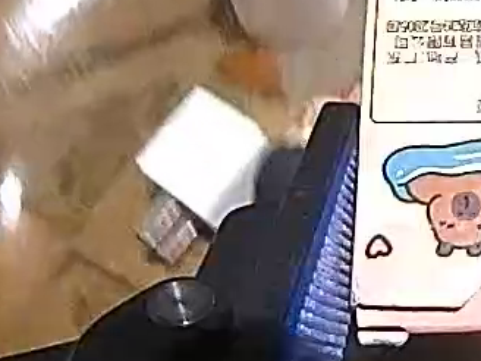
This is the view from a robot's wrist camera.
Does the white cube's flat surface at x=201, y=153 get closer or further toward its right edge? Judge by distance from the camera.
closer
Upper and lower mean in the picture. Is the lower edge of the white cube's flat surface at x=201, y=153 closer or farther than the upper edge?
closer
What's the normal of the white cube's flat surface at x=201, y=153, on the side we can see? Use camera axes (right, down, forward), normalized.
[-0.34, -0.36, -0.87]
